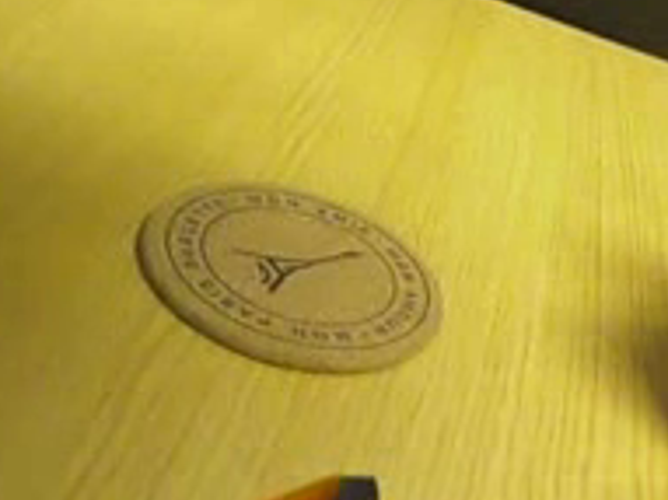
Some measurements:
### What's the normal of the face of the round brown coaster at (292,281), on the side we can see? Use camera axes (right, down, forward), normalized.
[0.28, -0.79, -0.55]

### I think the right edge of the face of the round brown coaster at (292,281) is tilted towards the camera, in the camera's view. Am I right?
No.

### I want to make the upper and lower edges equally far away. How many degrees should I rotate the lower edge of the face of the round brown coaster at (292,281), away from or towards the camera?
Turn it 53° away from the camera.

